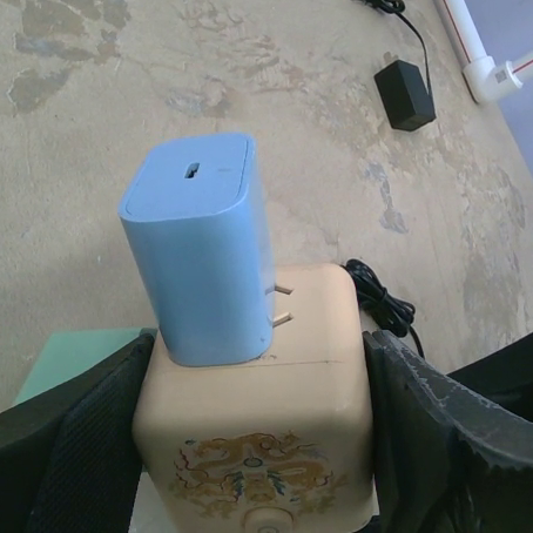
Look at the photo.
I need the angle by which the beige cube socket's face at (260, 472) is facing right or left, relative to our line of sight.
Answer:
left by 4°
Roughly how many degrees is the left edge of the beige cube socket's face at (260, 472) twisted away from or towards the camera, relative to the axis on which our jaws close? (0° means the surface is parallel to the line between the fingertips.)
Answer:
0°
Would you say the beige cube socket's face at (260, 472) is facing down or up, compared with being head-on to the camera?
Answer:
down
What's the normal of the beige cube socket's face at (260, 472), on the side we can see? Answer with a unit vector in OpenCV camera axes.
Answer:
[-0.04, 0.51, -0.86]
